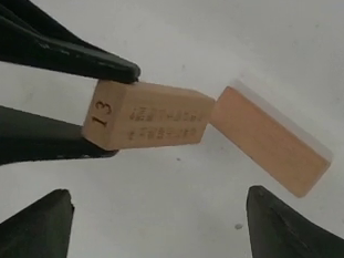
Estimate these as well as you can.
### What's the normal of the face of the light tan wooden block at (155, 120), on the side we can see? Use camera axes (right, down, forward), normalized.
[0.75, 0.37, -0.55]

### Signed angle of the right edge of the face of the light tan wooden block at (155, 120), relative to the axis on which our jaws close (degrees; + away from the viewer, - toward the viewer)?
49

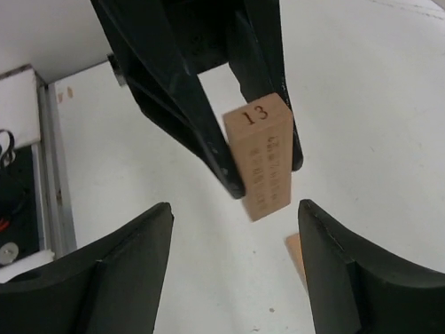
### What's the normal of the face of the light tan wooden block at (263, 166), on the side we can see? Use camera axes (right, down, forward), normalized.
[0.24, 0.73, -0.64]

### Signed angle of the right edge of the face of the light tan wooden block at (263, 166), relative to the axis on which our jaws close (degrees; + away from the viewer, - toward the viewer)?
17

